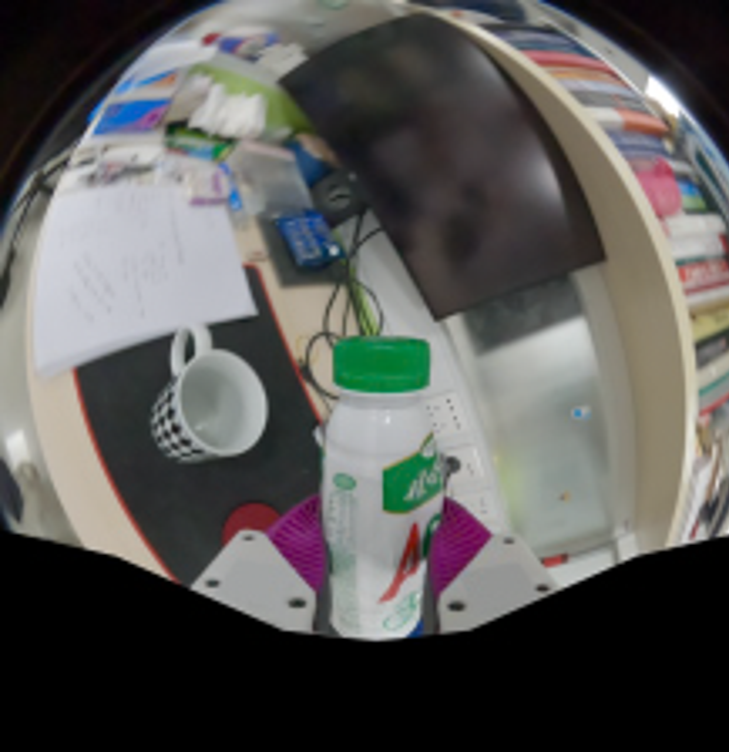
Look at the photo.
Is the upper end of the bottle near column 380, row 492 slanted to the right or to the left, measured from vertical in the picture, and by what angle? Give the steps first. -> Ends: upper column 381, row 337; lower column 378, row 639
Result: 1° to the right
